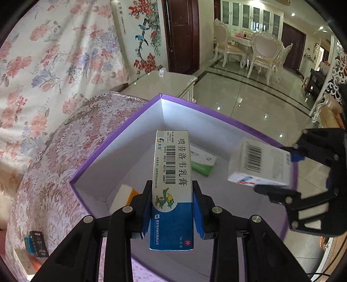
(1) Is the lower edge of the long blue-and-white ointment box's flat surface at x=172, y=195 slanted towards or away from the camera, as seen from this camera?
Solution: towards
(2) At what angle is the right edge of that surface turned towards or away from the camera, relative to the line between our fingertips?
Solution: 1 degree towards
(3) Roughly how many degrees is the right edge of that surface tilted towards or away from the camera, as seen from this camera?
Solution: 0 degrees
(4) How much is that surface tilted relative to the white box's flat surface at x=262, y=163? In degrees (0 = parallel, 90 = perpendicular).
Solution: 10 degrees
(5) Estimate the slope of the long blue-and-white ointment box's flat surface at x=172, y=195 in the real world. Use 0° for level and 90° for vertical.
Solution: 5 degrees
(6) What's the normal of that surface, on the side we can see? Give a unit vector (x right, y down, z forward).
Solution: [0.00, -0.58, -0.82]
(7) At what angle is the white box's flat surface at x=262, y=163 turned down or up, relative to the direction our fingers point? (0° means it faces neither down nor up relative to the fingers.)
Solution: 39 degrees up
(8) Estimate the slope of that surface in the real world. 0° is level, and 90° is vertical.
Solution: 11 degrees
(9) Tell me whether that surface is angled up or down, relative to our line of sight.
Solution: up
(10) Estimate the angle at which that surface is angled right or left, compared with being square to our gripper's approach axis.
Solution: 9 degrees left
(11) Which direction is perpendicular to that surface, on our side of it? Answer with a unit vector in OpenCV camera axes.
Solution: [-0.10, -0.45, -0.89]
